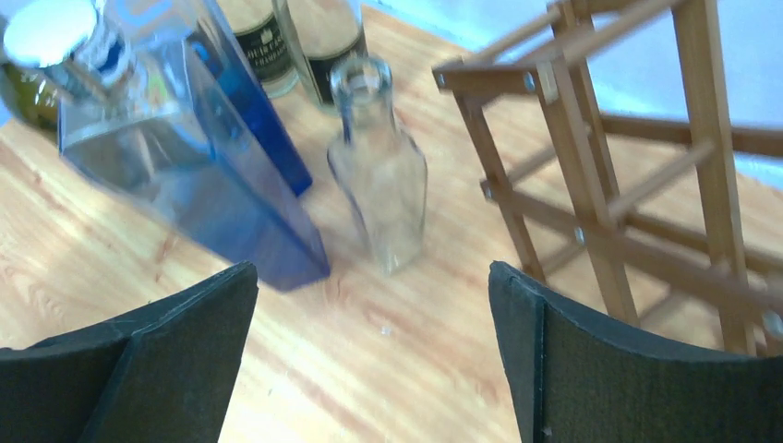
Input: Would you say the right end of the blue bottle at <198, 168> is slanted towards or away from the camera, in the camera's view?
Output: Away
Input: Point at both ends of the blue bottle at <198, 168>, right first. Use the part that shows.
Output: <318, 284> and <28, 4>
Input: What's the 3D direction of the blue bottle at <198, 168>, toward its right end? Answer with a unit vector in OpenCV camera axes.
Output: [0.11, 0.41, 0.91]
